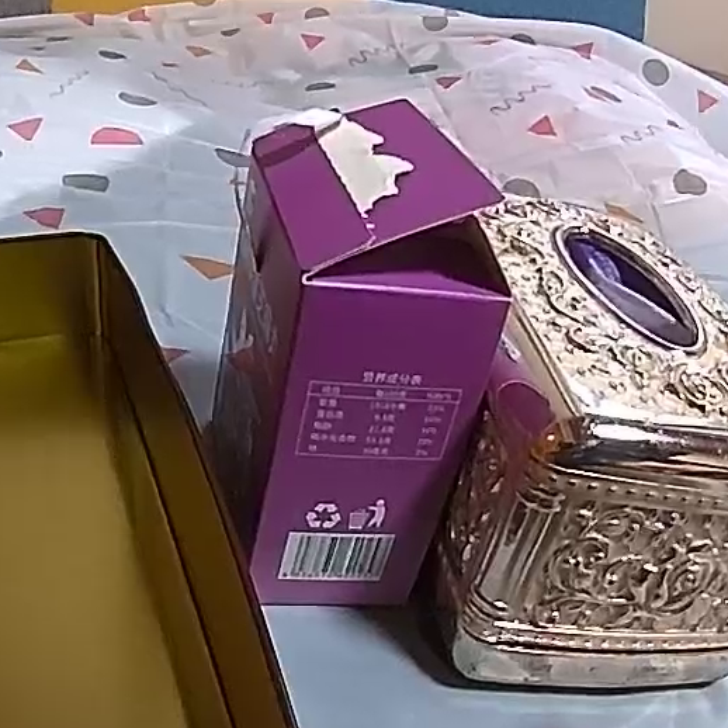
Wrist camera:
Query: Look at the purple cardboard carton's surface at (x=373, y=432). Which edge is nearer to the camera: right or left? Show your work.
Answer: Normal (right, down, forward): x=0.25, y=0.53, z=-0.81
Result: Left.
